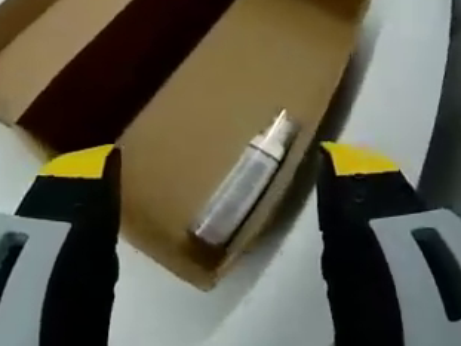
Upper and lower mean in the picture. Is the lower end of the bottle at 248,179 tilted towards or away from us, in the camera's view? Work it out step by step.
Ends: lower 201,240; upper 291,113
Axis, upper to lower (right, down, forward): [-0.56, 0.80, -0.23]
Result: Towards.
